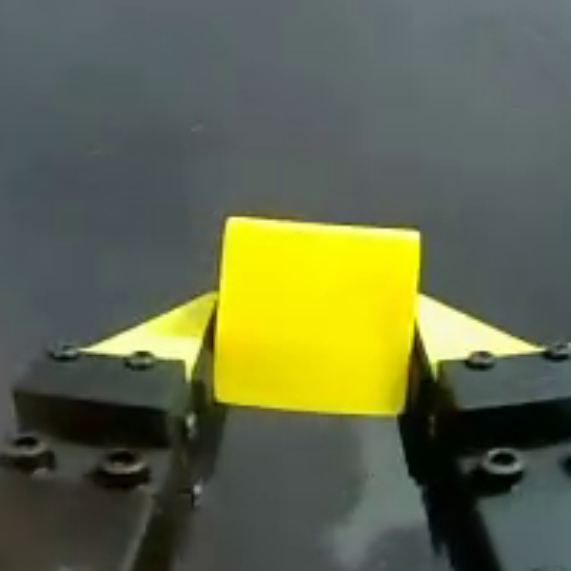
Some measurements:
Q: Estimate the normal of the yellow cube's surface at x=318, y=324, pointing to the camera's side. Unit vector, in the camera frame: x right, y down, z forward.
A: x=-0.08, y=0.15, z=-0.99
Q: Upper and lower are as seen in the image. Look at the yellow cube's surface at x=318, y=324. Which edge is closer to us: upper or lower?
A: The upper edge
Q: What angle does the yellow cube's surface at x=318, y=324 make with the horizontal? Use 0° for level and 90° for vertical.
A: 11°
